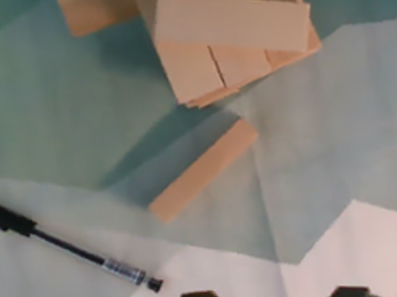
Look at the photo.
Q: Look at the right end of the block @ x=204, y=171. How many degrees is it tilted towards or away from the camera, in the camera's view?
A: towards the camera by 7°
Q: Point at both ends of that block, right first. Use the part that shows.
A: x=251, y=126 and x=156, y=216
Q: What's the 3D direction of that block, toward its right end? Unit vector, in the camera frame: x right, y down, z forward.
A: x=0.72, y=-0.68, z=-0.11
